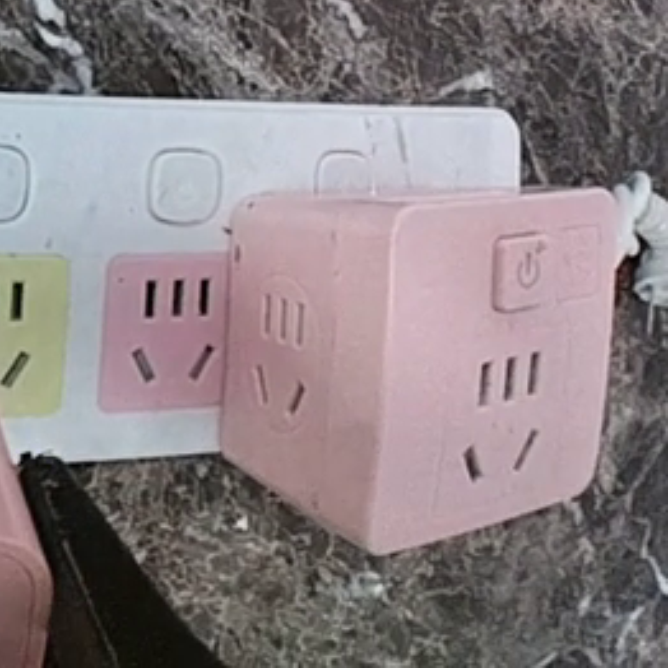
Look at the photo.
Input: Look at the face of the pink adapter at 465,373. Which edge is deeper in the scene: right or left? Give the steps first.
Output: Normal (right, down, forward): x=0.53, y=0.16, z=-0.83
Result: Right.
